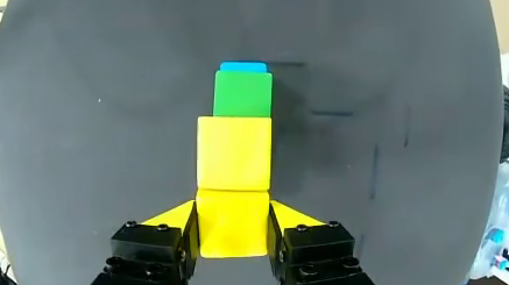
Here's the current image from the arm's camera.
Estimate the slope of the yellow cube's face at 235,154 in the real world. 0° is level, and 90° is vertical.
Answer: 2 degrees
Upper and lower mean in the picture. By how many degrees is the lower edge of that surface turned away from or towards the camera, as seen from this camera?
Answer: 8 degrees away
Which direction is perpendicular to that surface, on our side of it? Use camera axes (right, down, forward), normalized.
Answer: x=0.03, y=0.09, z=-1.00
